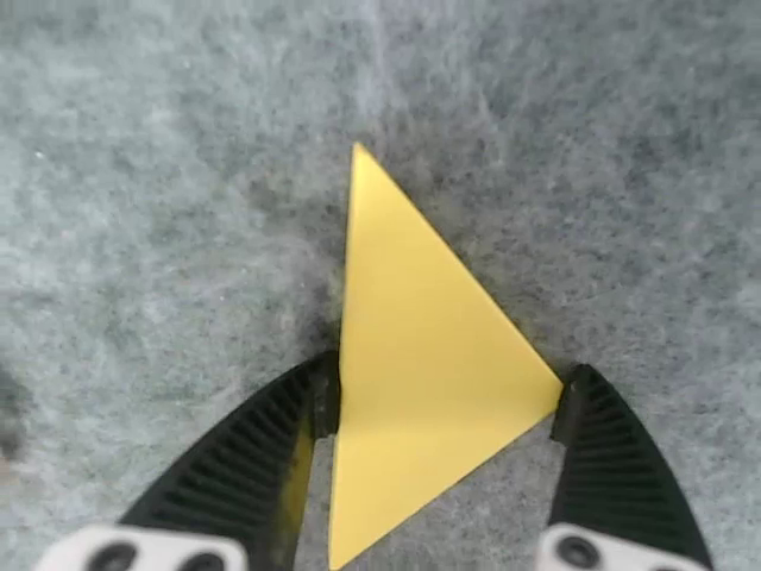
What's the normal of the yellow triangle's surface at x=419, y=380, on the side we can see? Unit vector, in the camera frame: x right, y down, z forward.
[-0.01, 0.35, -0.94]

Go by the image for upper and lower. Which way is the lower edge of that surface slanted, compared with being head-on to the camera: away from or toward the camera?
away from the camera

